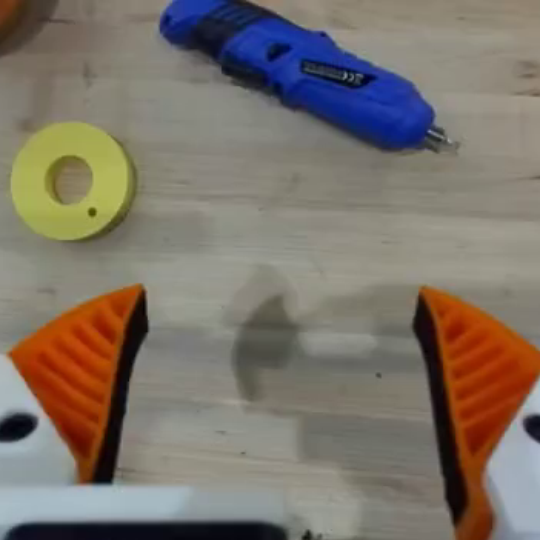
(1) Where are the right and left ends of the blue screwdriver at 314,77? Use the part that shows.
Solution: 461,141 and 163,12
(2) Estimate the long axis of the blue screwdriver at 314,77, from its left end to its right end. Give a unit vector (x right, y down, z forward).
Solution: (0.88, 0.44, -0.15)
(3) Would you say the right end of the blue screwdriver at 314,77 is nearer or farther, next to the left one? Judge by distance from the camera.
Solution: Nearer.
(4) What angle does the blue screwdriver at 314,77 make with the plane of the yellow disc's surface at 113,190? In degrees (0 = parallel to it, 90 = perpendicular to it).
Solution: 3°.
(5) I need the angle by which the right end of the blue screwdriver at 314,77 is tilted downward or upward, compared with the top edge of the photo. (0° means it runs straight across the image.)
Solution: Downward by 23°.
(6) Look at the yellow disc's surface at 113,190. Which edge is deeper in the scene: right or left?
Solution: The left edge.
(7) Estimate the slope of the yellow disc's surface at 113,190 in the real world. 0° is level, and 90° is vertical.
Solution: 1°.
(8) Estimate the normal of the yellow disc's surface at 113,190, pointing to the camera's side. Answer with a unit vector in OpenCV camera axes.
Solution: (-0.08, -0.07, -0.99)
